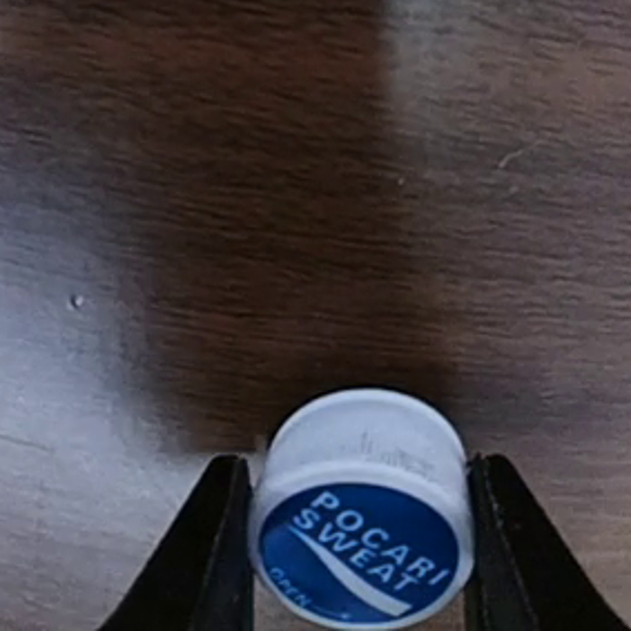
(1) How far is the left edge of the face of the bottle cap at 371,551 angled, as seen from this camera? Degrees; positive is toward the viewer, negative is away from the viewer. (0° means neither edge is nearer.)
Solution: 0
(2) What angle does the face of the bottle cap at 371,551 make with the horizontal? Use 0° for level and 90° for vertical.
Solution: 9°.
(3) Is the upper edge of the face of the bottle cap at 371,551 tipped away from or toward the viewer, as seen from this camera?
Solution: Toward.
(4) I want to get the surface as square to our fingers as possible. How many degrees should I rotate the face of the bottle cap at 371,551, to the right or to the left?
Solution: Turn it 1° right.
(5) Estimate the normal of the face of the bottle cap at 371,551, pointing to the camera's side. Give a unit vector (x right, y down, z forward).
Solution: [-0.07, 0.38, -0.92]
